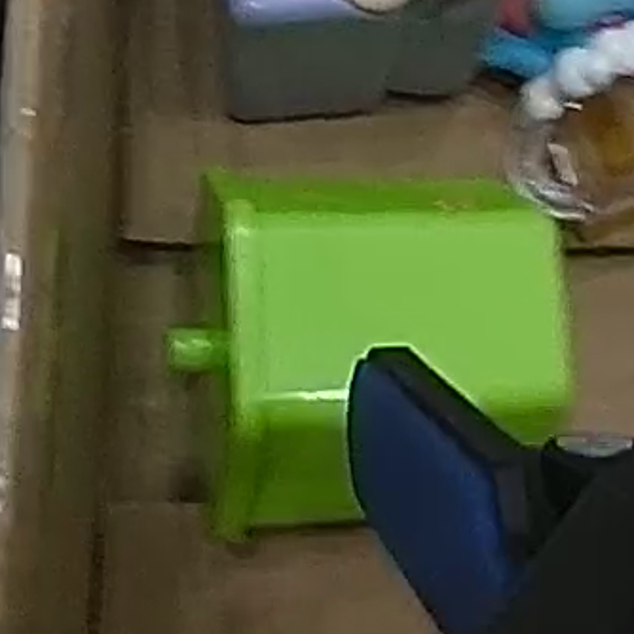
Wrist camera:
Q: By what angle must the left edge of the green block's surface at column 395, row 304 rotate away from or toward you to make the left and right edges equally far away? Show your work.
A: Normal (right, down, forward): [0.22, -0.26, -0.94]
Result: Turn it 16° away from me
